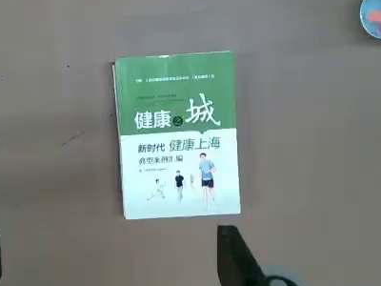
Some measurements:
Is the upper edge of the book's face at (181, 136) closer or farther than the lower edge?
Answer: Closer.
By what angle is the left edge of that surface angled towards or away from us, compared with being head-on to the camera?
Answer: 9 degrees towards.
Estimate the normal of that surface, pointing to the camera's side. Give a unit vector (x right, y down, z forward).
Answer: [0.17, 0.18, -0.97]
